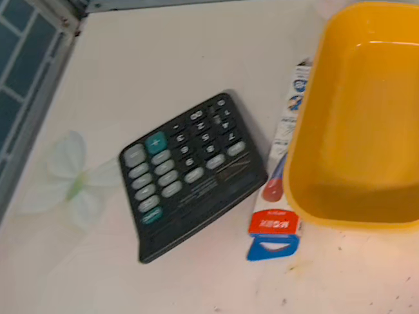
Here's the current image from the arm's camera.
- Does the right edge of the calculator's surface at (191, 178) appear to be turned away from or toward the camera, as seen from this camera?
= toward
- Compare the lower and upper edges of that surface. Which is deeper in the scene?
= upper
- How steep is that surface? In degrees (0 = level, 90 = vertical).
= 8°
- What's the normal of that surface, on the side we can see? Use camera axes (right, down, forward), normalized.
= (-0.42, -0.50, -0.76)
